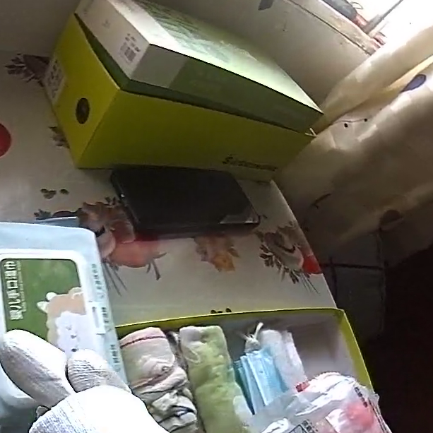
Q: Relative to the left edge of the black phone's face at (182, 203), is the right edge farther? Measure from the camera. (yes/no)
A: yes
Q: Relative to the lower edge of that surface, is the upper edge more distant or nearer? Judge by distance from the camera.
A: more distant
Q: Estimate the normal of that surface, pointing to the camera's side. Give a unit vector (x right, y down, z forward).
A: (0.56, -0.57, -0.60)
